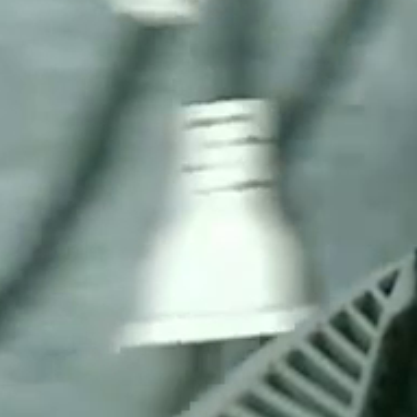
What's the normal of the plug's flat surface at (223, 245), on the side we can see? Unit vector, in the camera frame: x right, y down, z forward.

x=-0.11, y=0.03, z=-0.99

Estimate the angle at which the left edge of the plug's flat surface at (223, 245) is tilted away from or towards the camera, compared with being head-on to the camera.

away from the camera by 6°

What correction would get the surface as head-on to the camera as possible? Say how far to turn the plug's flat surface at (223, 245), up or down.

turn it up by 4°

